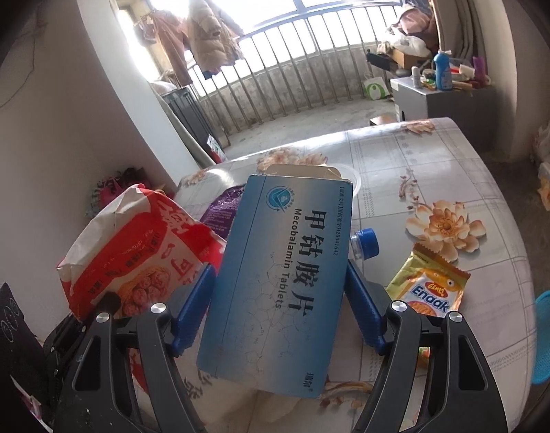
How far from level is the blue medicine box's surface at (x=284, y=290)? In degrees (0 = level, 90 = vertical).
24 degrees

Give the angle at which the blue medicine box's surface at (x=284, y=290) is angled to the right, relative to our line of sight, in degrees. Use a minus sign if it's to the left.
-8

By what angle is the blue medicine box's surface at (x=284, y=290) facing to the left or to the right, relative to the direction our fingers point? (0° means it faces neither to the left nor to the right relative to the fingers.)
To the left by 11 degrees

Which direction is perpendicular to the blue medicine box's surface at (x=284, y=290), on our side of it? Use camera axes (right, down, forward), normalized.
x=-0.17, y=-0.41, z=-0.90

